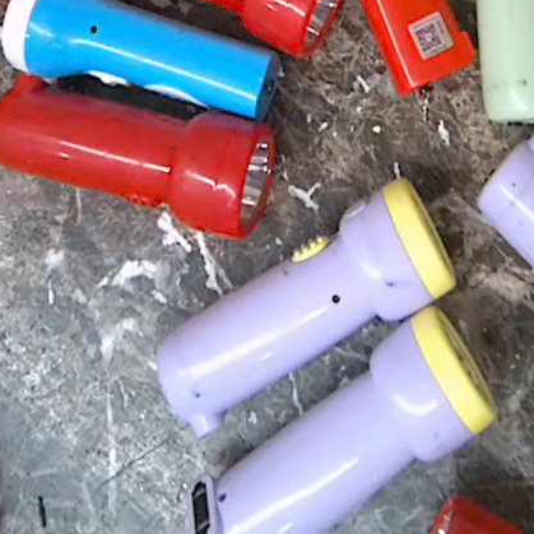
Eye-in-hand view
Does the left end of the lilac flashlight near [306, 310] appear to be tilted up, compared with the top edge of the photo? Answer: nope
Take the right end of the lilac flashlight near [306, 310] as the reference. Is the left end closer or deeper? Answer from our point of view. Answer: deeper
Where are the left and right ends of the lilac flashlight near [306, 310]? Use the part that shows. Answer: [164, 396] and [437, 230]
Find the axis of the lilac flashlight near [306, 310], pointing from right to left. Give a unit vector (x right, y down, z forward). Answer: [-0.85, 0.45, 0.27]
